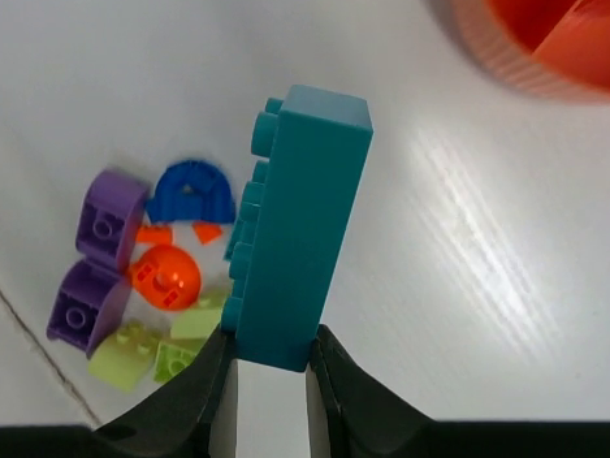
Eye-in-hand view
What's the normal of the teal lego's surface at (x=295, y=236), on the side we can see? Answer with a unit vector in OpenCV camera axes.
(-0.09, 0.38, -0.92)
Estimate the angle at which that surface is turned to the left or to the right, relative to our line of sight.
6° left.
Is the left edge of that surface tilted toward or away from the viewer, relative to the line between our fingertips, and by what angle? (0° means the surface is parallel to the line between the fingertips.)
8° away.
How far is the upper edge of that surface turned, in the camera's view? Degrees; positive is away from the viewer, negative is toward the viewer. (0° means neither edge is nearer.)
-23
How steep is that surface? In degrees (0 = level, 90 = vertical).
13°.
